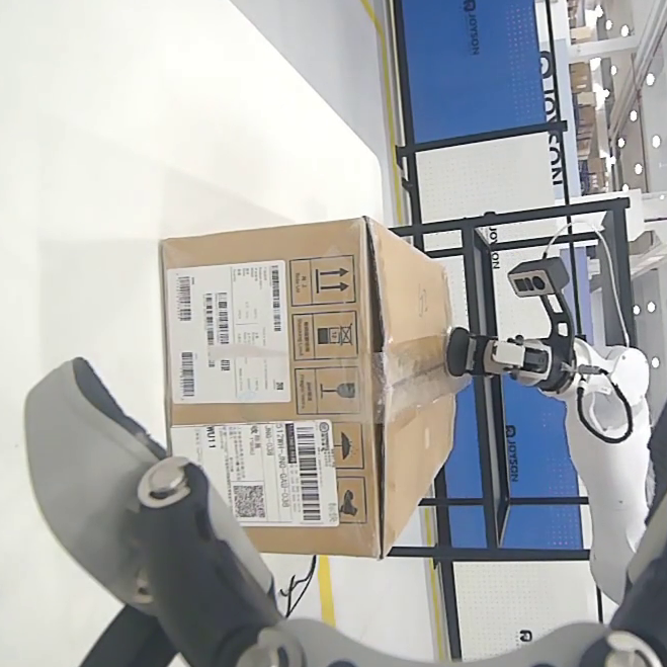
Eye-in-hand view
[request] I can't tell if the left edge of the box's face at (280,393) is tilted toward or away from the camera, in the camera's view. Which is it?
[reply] Away from the camera.
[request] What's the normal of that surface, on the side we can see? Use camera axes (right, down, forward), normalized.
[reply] (-0.39, 0.00, -0.92)
